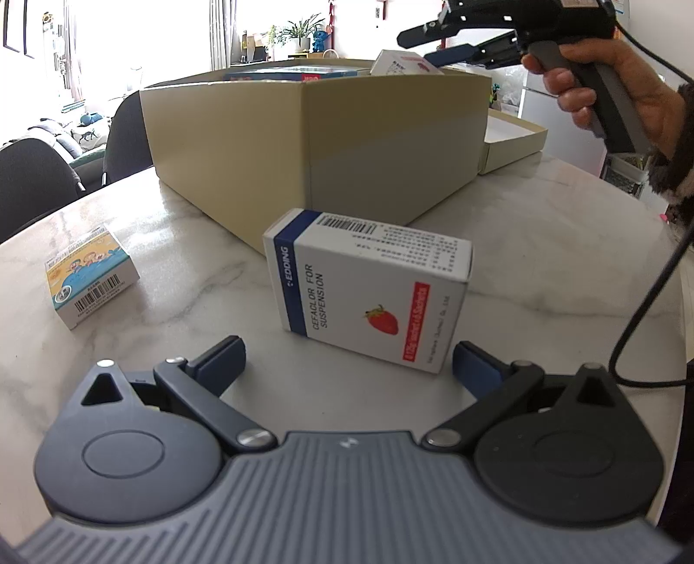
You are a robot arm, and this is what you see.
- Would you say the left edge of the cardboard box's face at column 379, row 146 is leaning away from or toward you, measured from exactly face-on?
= toward
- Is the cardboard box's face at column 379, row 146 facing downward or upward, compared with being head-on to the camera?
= down
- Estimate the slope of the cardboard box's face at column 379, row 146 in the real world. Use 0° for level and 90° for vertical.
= 90 degrees
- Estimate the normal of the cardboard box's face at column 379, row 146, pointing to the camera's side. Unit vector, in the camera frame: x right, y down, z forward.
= [0.73, 0.47, -0.49]
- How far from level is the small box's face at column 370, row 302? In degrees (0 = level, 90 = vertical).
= 88 degrees
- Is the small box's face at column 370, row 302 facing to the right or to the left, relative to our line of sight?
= left
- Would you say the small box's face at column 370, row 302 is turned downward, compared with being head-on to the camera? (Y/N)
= Y
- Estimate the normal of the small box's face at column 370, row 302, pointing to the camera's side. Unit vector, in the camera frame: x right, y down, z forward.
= [-0.37, 0.60, -0.71]
